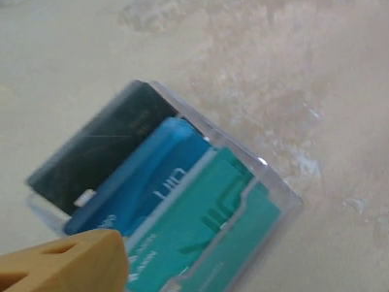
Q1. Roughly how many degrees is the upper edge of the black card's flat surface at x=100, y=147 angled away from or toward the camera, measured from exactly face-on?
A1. 3 degrees toward the camera.

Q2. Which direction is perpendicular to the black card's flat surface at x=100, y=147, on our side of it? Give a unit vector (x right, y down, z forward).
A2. x=0.18, y=0.04, z=-0.98

